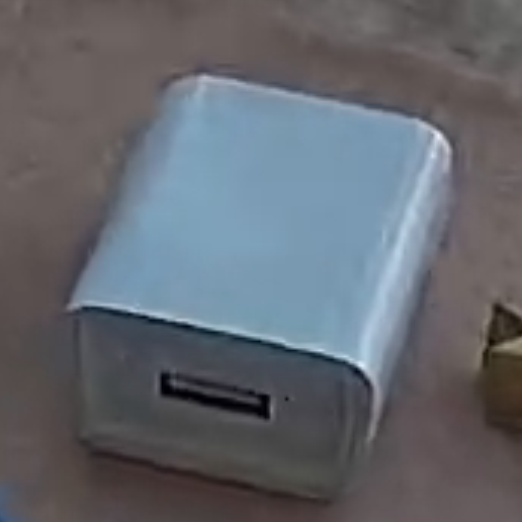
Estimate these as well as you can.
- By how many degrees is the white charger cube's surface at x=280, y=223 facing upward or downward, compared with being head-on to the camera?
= Up by 49 deg.
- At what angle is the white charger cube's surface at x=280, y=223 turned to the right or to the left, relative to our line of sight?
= Right by 10 deg.
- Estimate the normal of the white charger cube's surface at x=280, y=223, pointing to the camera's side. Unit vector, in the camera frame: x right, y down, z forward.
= x=0.11, y=-0.74, z=-0.66
